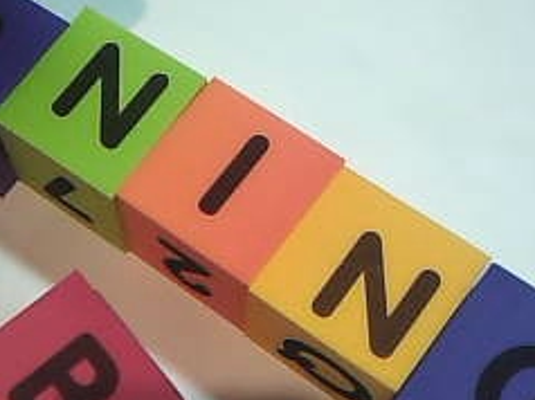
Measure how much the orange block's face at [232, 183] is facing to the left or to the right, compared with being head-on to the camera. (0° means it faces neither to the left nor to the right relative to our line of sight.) 1° right
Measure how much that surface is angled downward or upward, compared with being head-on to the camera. 23° up
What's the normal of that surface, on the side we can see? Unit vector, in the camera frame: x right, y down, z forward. [0.05, -0.38, -0.93]
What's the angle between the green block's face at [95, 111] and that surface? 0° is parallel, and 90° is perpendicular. 1°
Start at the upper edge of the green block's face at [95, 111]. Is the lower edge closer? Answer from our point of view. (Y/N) Y
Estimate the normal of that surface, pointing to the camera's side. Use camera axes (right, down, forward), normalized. [0.05, -0.36, -0.93]
